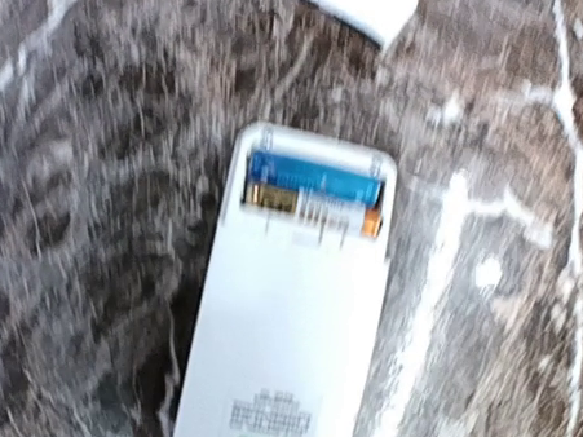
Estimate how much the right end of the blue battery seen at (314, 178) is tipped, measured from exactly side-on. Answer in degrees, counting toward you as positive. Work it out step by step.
Ends: right (380, 194); left (248, 165)
Axis, left to right (right, down, forward): x=0.98, y=0.20, z=0.05
Result: -5
